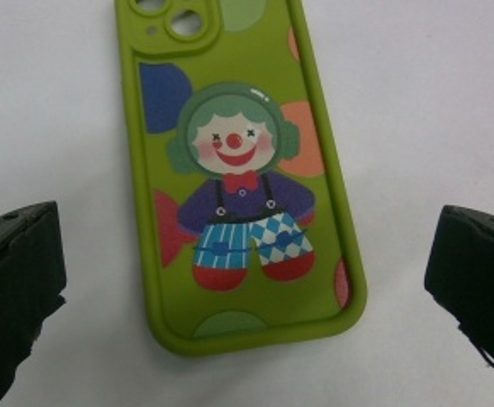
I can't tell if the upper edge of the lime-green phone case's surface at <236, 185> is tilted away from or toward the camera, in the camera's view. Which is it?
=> Away
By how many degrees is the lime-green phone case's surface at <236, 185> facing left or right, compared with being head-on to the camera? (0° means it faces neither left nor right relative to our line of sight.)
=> 6 degrees right
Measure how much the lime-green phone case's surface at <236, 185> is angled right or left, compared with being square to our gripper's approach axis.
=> 2 degrees right
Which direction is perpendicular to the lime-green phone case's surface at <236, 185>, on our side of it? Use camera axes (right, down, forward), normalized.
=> (0.12, -0.20, -0.97)
